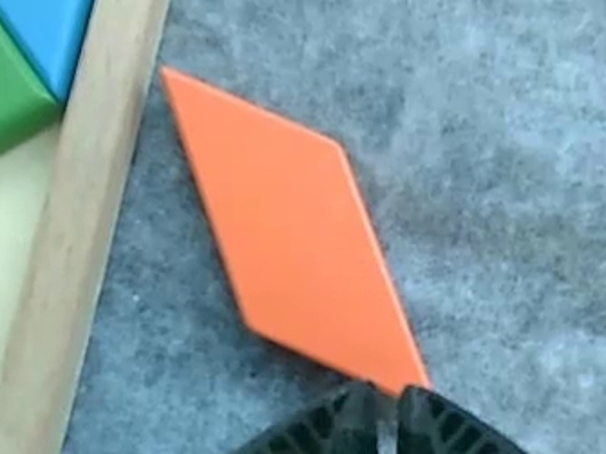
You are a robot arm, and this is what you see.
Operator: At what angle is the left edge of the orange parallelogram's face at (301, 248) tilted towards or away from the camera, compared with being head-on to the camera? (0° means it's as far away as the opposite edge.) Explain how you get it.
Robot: Normal (right, down, forward): [-0.07, -0.15, -0.99]
Result: away from the camera by 4°
